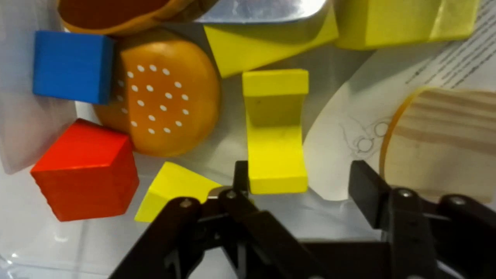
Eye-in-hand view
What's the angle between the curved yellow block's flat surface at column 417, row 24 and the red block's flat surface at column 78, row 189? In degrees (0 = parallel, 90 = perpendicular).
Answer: 18 degrees
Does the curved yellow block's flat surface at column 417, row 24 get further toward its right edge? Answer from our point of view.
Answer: Yes
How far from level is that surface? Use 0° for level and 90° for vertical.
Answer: 17 degrees
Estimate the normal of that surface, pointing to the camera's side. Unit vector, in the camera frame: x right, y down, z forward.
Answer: x=0.15, y=0.33, z=-0.93
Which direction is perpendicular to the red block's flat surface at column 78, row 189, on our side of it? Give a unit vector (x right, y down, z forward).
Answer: x=0.20, y=0.60, z=-0.78
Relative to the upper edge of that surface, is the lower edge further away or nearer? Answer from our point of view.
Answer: Further away
